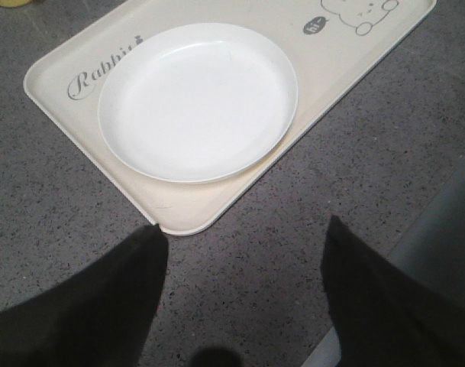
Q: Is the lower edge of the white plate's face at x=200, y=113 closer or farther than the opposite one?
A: Closer.
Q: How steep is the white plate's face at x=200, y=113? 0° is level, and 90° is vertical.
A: 0°.
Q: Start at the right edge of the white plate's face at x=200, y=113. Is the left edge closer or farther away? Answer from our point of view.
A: Farther away.
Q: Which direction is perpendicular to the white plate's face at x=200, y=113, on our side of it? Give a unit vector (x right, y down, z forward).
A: [-0.12, -0.44, -0.89]
